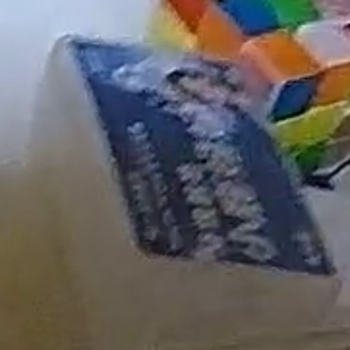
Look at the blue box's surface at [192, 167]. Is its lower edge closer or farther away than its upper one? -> closer
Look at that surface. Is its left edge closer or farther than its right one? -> closer
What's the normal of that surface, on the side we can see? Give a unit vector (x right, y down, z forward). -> (0.37, -0.72, -0.59)
